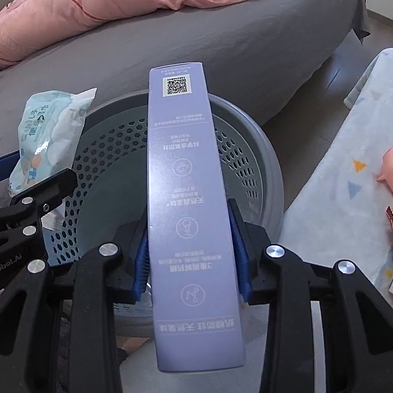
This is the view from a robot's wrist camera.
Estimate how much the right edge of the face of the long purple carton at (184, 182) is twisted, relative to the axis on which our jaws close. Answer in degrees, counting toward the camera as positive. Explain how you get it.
Normal (right, down, forward): (-0.04, -0.32, -0.94)
Line between the fingertips: (1.00, 0.00, 0.02)
Result: 4
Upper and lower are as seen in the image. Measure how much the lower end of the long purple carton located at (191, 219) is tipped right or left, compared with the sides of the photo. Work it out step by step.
Ends: lower (203, 371); upper (180, 63)
Result: Right by 4 degrees.
